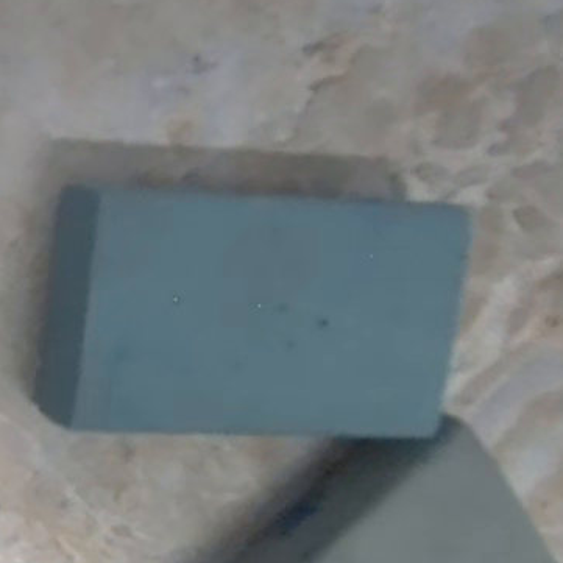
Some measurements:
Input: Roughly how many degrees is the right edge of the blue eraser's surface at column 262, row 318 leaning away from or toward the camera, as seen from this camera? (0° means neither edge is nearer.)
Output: 36 degrees away
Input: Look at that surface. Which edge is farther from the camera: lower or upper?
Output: Lower
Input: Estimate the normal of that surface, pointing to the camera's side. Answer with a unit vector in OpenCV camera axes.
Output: [0.59, 0.16, -0.79]
